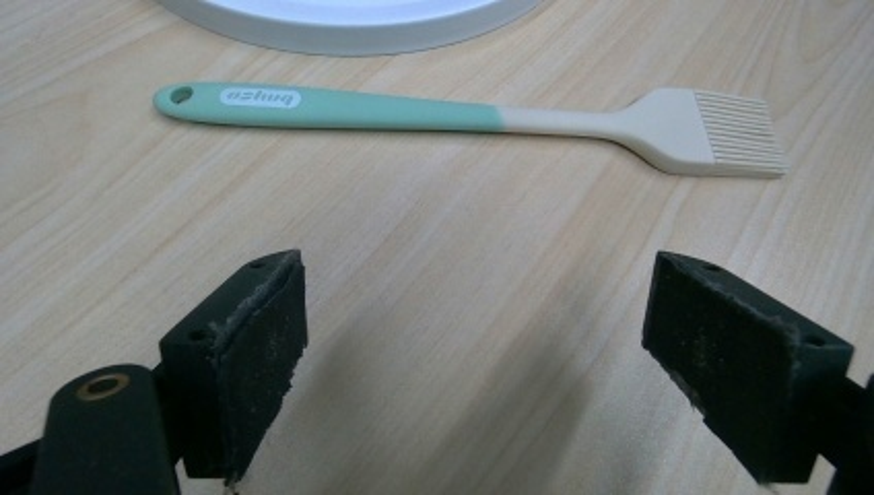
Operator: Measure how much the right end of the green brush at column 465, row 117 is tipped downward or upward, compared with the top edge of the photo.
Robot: down by 3 degrees
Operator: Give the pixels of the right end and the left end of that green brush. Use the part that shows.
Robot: column 796, row 137 and column 153, row 100
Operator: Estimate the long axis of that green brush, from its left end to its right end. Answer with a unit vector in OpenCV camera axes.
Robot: [1.00, 0.04, 0.06]
